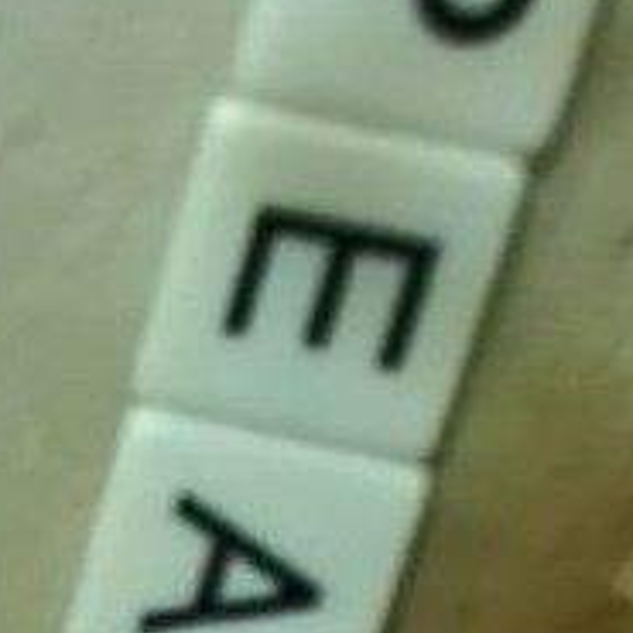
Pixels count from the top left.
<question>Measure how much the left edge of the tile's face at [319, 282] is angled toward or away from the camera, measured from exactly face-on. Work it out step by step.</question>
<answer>Normal (right, down, forward): x=0.11, y=0.18, z=-0.98
Result: Toward by 6°.</answer>
